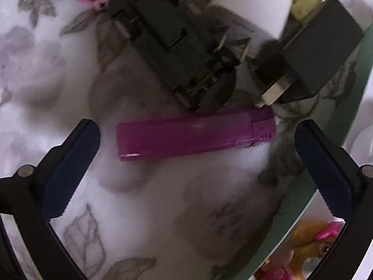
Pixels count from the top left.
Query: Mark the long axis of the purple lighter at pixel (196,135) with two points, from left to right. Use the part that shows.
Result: (117,142) and (274,121)
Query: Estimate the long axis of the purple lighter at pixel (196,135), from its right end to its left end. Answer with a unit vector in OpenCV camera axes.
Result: x=-0.99, y=0.13, z=-0.05
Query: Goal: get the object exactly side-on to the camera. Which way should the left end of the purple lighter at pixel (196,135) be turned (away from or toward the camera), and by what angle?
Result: turn it away from the camera by 6°
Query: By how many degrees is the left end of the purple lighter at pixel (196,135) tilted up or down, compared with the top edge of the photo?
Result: down by 8°
